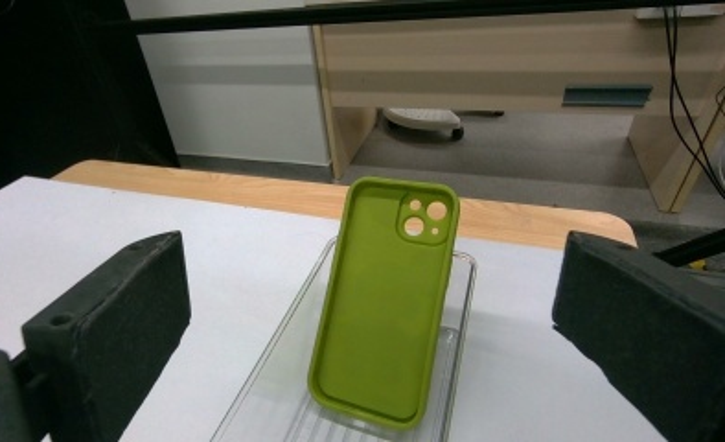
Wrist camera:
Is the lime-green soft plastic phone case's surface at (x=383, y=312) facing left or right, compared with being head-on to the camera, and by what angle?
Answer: 10 deg left
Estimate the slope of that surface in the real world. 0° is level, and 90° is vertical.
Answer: 41 deg
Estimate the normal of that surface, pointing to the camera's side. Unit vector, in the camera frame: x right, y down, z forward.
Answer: [-0.22, -0.24, -0.94]
